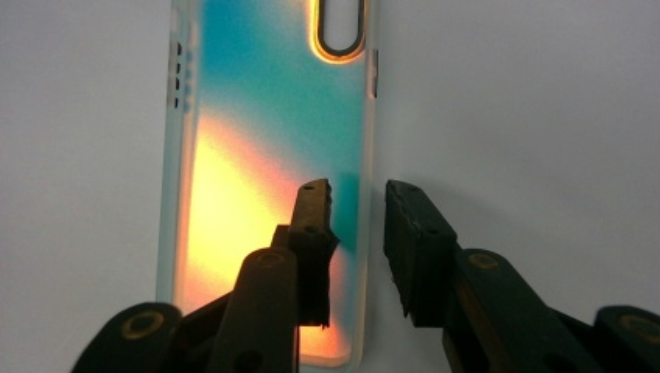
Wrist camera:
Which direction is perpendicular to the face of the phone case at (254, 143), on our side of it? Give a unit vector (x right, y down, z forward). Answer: (-0.15, 0.00, -0.99)
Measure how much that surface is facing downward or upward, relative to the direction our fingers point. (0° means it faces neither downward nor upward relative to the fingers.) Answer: upward by 18°
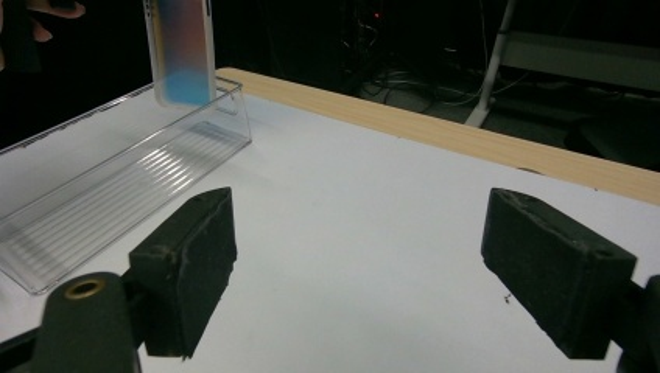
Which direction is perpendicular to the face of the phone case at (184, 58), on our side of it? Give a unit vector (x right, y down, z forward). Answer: (-0.20, 0.50, -0.84)
